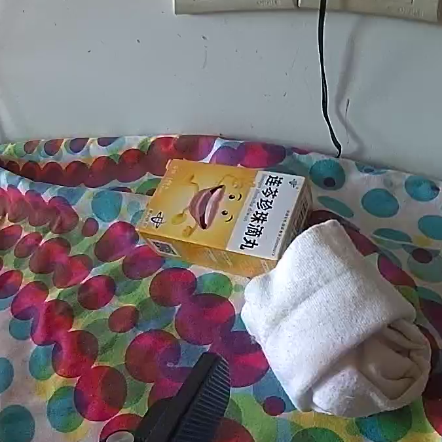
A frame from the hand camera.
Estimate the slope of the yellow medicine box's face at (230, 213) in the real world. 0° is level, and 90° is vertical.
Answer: 18 deg
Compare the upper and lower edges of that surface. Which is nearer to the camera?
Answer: Lower
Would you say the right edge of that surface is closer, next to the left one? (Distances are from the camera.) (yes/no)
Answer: Yes
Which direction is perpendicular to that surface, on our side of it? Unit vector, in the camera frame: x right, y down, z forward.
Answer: x=-0.30, y=-0.52, z=-0.80
